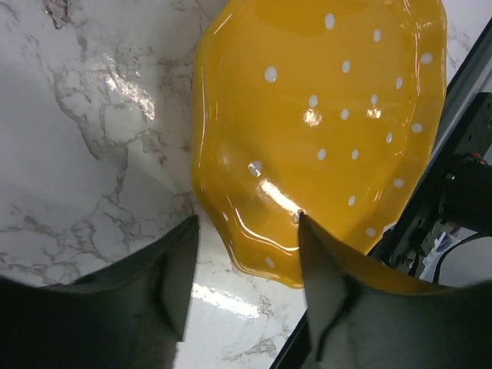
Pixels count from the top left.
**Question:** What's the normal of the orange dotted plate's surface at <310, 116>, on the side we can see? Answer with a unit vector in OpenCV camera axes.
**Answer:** (0.53, 0.29, -0.80)

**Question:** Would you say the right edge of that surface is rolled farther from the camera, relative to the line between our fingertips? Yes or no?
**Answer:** Yes

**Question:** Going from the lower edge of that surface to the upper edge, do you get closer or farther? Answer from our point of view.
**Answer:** Closer

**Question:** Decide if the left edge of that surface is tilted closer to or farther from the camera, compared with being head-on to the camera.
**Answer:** Closer to the camera

